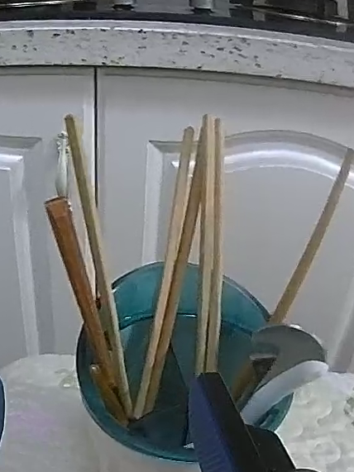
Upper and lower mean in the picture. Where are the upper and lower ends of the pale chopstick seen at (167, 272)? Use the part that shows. (191, 127) and (138, 417)
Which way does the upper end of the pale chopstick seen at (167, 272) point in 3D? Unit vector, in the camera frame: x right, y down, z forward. (0.18, -0.98, -0.03)
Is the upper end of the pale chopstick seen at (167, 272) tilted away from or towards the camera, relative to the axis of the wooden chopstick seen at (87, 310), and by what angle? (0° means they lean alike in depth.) 23° away from the camera
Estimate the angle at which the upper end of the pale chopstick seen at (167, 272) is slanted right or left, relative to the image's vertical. 10° right
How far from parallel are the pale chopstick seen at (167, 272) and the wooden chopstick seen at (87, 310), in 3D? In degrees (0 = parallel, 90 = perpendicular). 30°
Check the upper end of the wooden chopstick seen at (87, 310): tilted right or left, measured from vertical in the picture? Left
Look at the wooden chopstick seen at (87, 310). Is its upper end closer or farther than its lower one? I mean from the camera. Closer
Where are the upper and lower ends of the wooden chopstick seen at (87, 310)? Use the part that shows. (56, 197) and (119, 423)
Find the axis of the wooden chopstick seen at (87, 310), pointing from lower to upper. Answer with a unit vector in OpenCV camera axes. (-0.15, -0.89, -0.42)
